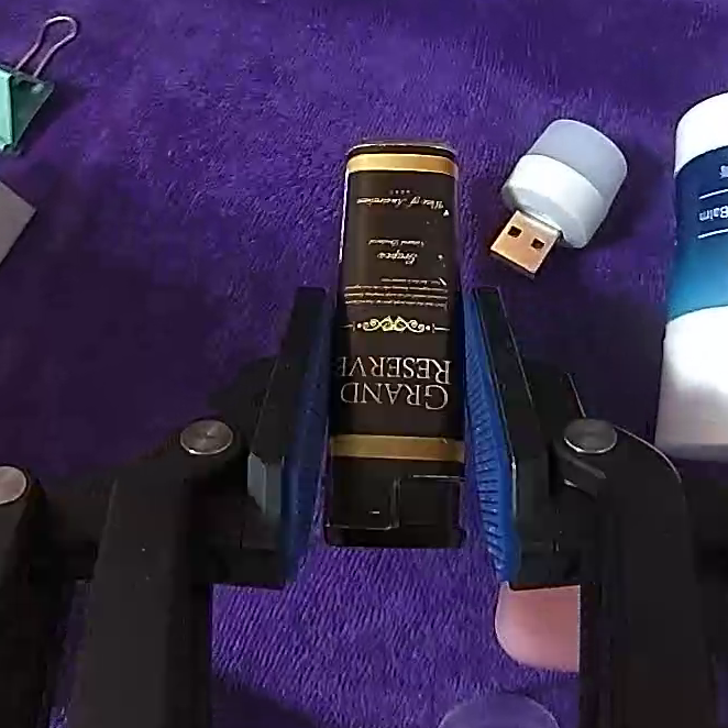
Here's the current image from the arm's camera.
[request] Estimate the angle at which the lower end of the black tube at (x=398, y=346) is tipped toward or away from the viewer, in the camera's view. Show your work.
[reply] Ends: lower (x=387, y=549); upper (x=408, y=141)
Axis, upper to lower (right, down, forward): [-0.06, 0.99, -0.12]
Result: 10 degrees toward
